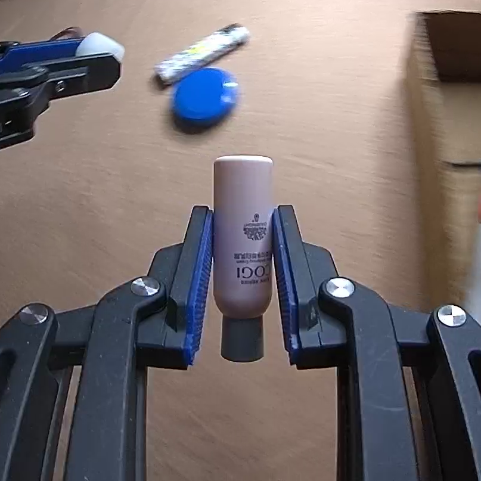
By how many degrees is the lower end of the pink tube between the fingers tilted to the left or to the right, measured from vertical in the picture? 0°
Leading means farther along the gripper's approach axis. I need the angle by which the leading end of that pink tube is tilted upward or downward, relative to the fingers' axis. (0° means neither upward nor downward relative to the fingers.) 63° up
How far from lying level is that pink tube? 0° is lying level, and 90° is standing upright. 20°
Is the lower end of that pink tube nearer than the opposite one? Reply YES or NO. NO
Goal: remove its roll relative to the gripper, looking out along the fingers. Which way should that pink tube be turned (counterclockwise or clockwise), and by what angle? 0°
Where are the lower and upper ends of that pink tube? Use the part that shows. x=244, y=361 and x=244, y=155
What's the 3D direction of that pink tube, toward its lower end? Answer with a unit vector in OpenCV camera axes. (0.00, 0.99, 0.10)
